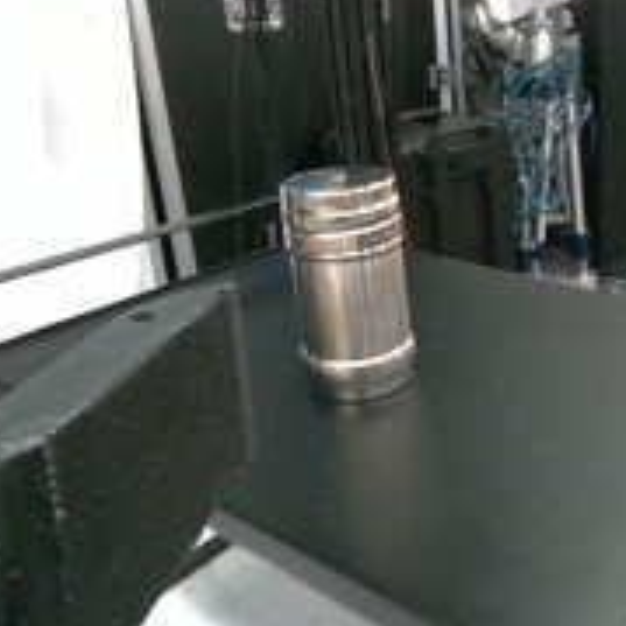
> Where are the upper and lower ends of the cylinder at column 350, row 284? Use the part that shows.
column 338, row 168 and column 361, row 400
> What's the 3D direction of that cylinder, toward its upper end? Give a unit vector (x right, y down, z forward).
[-0.11, -0.92, -0.37]
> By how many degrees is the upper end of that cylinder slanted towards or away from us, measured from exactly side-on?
20° towards us
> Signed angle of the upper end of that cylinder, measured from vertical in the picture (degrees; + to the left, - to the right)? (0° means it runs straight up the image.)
6
